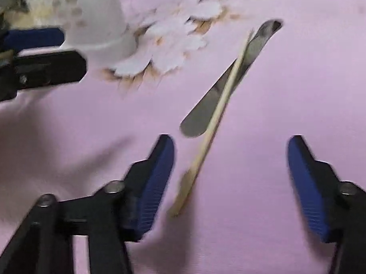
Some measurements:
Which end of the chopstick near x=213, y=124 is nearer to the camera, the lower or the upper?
lower
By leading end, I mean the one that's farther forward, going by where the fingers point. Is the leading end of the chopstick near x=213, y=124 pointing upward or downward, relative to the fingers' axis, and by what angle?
up by 27 degrees
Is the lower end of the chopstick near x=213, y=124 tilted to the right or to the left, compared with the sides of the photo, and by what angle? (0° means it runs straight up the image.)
left by 23 degrees
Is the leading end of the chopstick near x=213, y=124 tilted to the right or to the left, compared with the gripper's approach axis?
right
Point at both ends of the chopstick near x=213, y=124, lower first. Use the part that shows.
x=174, y=217 and x=252, y=30
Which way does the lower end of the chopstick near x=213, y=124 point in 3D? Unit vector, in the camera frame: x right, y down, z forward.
(-0.39, 0.79, -0.48)
